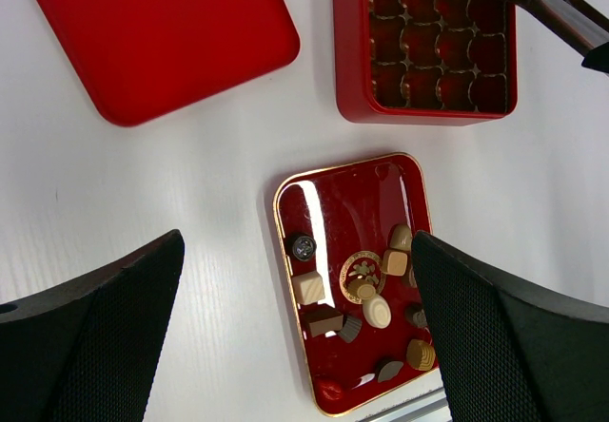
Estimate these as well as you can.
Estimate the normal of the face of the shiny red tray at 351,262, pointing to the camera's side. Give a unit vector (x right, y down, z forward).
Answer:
(0.37, 0.05, -0.93)
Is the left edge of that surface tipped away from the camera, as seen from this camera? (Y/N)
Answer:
N
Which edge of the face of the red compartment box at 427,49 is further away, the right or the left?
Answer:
the right edge
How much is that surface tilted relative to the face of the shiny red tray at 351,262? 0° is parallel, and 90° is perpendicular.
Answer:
5°
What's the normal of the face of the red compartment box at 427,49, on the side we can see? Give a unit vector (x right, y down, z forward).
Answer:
(0.29, 0.07, -0.95)
